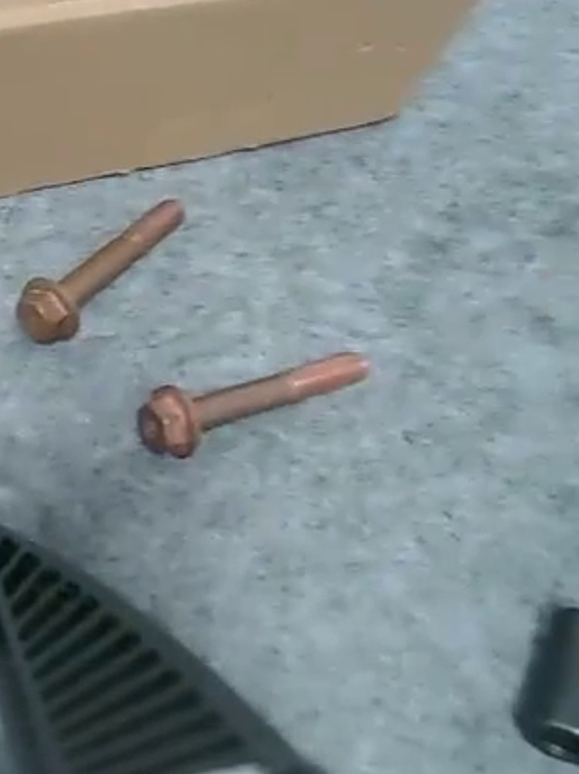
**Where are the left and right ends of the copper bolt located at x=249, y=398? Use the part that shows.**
x=138, y=430 and x=368, y=364

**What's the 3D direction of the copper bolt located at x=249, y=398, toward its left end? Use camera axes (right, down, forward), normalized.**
(-0.74, 0.22, -0.64)

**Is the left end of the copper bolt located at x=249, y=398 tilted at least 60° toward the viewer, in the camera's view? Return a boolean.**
false

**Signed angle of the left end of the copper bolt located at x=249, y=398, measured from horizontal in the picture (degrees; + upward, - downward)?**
-16

